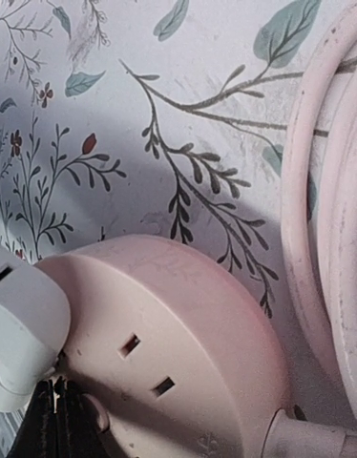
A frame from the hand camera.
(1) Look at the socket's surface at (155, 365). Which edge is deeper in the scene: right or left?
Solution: left
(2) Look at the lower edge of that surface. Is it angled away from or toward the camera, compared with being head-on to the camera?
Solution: away
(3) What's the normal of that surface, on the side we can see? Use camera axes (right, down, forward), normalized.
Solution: (-0.50, 0.14, -0.86)
